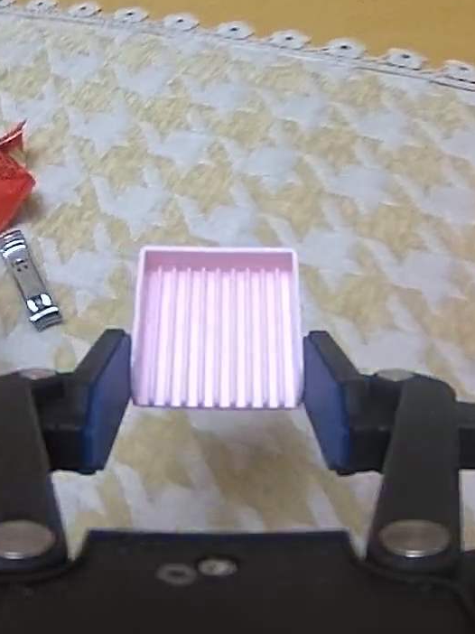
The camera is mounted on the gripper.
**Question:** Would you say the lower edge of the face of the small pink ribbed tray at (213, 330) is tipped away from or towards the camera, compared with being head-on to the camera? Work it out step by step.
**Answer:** Normal (right, down, forward): x=0.01, y=-0.43, z=-0.90
Result: towards the camera

